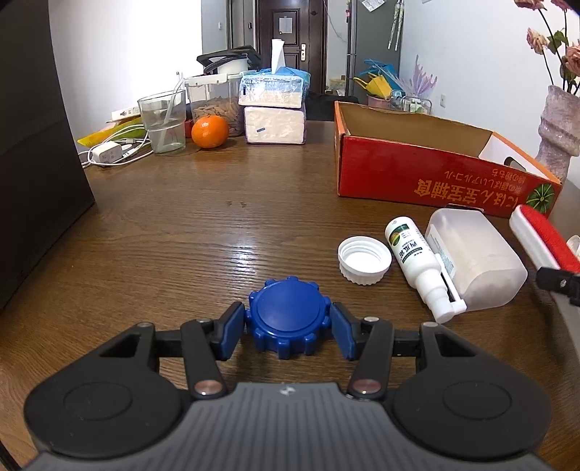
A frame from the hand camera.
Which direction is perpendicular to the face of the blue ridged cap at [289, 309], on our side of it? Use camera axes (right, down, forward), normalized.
[-0.03, -0.74, -0.68]
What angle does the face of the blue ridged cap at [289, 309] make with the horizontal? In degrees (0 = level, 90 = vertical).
4°
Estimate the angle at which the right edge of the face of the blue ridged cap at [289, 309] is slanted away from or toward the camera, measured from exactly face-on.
2° toward
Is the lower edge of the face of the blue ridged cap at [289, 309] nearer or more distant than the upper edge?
nearer
